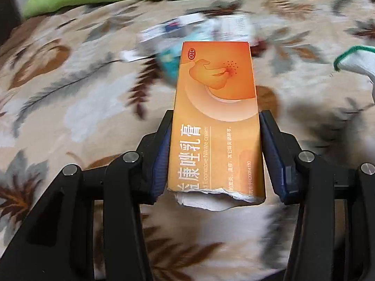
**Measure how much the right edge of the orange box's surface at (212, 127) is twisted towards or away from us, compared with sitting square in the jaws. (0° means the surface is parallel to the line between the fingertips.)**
Away by 6 degrees.

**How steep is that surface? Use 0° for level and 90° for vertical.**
15 degrees.

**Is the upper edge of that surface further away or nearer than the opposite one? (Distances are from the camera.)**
Further away.

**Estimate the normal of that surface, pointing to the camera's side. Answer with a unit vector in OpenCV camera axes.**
[0.00, -0.33, -0.94]

